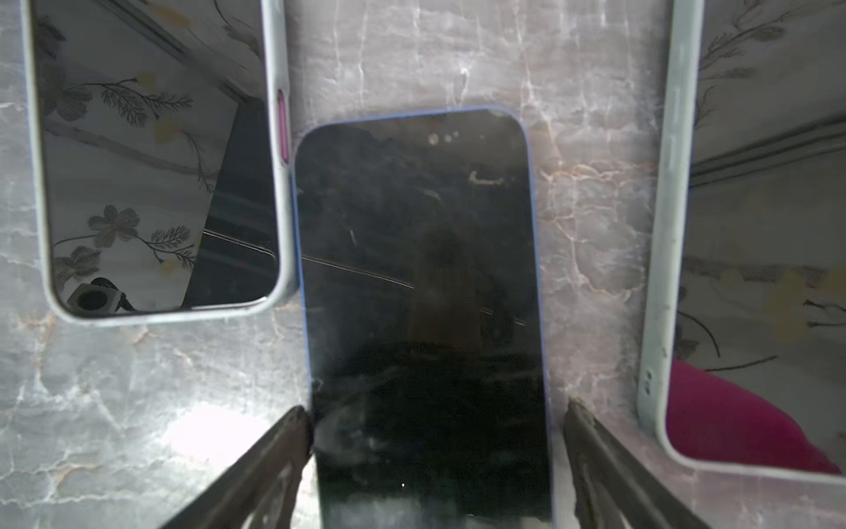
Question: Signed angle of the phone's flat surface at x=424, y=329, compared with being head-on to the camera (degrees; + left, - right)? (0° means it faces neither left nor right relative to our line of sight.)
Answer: 3

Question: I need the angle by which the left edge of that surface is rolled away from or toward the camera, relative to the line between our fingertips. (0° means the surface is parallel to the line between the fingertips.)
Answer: away by 2°

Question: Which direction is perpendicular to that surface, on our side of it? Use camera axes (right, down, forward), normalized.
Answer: x=-0.06, y=0.02, z=-1.00

